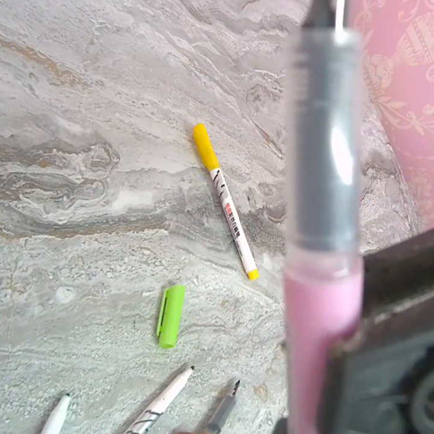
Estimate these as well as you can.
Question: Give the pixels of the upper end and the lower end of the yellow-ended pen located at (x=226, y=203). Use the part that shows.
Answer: (x=197, y=125) and (x=254, y=279)

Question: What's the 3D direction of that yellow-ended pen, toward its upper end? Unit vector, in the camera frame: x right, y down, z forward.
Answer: (-0.36, -0.92, 0.14)

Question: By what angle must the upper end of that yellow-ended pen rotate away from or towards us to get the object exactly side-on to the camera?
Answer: Turn it 10 degrees towards us

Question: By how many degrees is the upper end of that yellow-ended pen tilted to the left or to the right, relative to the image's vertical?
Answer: 20 degrees left

